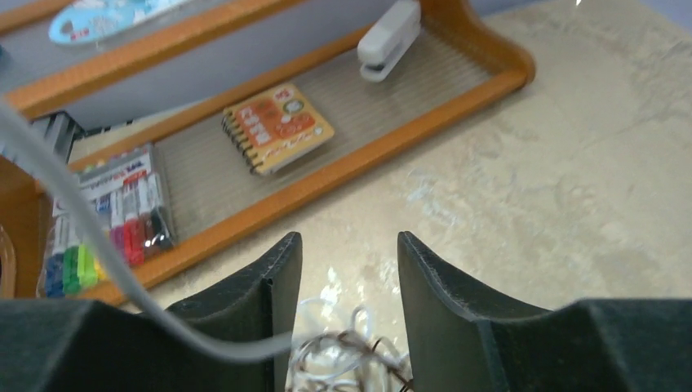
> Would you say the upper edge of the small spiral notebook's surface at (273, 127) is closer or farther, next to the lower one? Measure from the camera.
farther
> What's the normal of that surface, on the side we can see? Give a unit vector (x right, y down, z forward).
x=-0.13, y=-0.60, z=-0.79
